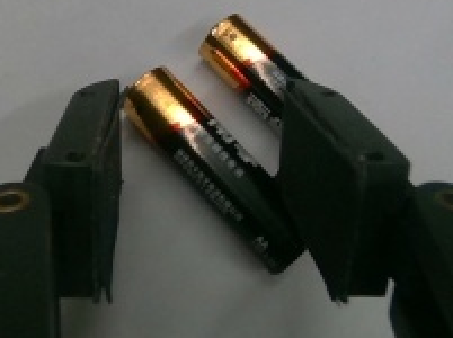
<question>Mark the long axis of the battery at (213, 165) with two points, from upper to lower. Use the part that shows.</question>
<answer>(139, 78) and (293, 260)</answer>
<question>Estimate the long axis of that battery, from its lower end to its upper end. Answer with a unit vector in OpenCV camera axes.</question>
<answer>[-0.65, -0.76, 0.03]</answer>
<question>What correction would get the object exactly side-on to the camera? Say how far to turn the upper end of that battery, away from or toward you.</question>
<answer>turn it toward me by 3 degrees</answer>
